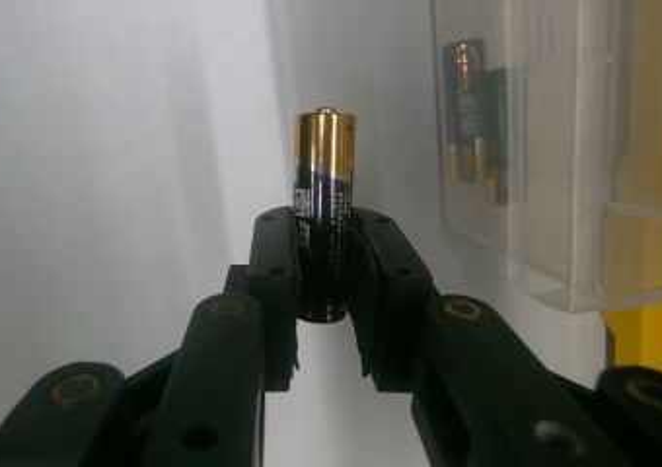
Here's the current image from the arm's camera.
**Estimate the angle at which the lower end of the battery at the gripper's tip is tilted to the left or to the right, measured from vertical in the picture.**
1 deg left

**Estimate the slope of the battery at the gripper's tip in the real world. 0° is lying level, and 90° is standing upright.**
3 deg

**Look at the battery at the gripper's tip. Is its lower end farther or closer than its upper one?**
farther

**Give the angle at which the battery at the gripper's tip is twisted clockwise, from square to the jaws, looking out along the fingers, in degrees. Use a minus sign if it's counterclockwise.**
0

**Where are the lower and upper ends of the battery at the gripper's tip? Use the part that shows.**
column 320, row 322 and column 325, row 107

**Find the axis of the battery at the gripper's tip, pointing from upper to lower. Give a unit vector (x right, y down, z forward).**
[-0.03, 0.96, 0.28]

